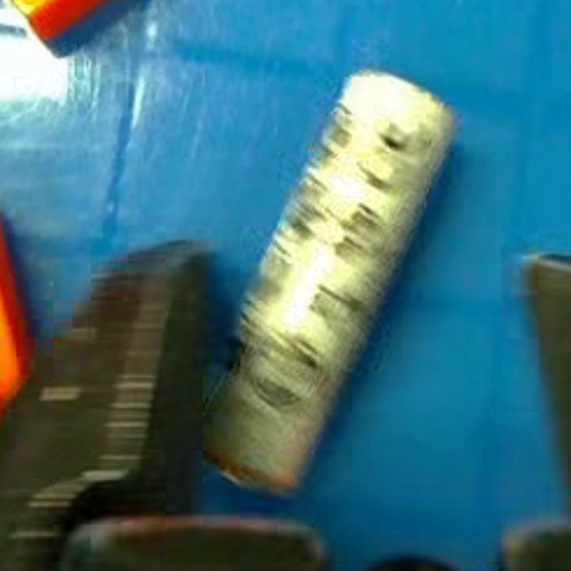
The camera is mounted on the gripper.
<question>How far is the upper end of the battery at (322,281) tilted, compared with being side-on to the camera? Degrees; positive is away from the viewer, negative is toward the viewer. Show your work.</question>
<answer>Ends: upper (406,81); lower (238,481)
Axis, lower to upper (right, down, forward): (0.39, -0.92, 0.03)
Result: 3</answer>
